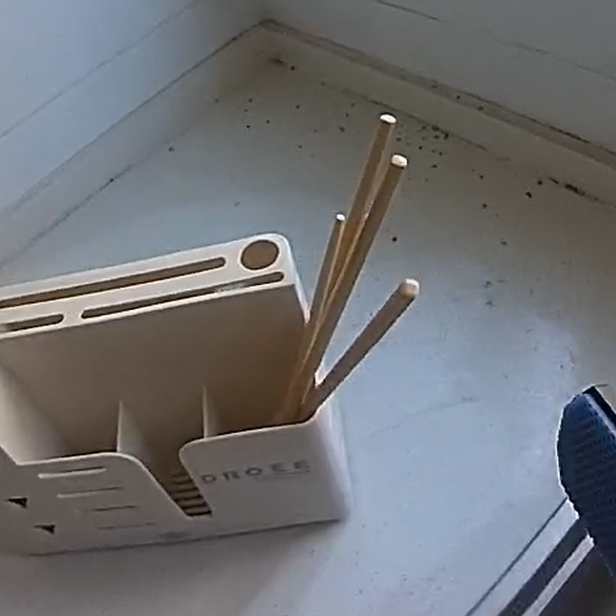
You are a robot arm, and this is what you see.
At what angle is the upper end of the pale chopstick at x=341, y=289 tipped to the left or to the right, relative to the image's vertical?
24° right

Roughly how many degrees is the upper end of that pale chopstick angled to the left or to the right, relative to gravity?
34° right

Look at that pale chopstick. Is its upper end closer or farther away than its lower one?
closer

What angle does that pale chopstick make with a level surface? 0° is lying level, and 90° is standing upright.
55°

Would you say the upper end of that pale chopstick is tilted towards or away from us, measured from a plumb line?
away

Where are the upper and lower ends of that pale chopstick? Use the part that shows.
x=399, y=155 and x=280, y=422

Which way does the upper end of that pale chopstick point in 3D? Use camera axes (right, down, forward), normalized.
x=0.33, y=-0.77, z=-0.54

